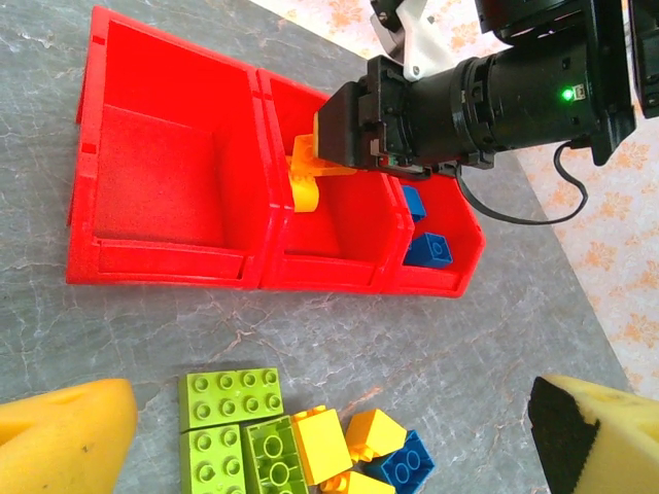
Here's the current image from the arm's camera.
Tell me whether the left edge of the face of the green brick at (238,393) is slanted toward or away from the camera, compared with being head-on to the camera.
Toward the camera
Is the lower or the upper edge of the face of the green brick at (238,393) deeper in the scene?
The upper edge
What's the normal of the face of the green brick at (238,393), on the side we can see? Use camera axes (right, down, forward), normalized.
(0.55, -0.48, -0.68)
